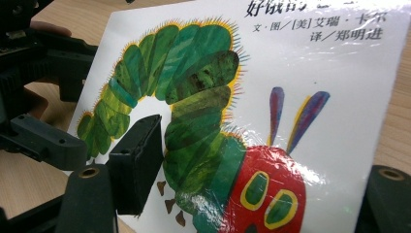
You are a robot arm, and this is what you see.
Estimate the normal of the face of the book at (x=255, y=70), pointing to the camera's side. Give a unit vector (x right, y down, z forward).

(-0.46, -0.19, -0.87)

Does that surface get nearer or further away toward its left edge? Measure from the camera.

Further away

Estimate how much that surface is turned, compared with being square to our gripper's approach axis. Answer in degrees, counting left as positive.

31

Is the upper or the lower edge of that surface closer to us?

The lower edge

